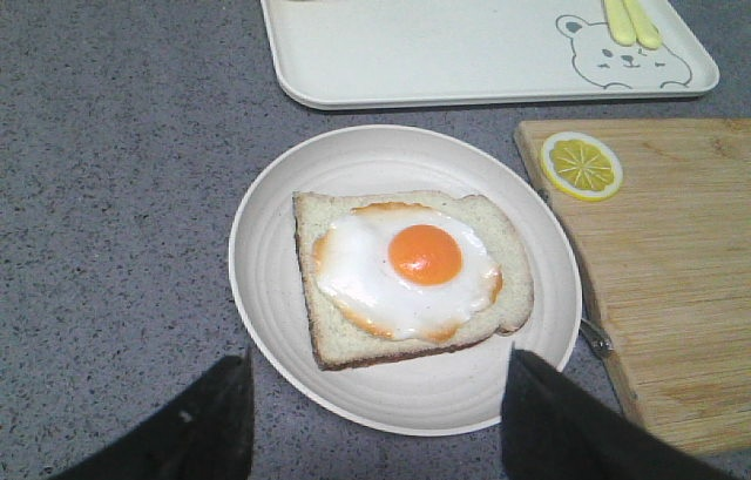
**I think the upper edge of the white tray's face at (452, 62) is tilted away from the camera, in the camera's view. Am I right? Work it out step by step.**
Normal (right, down, forward): x=0.18, y=-0.56, z=-0.81
Result: Yes

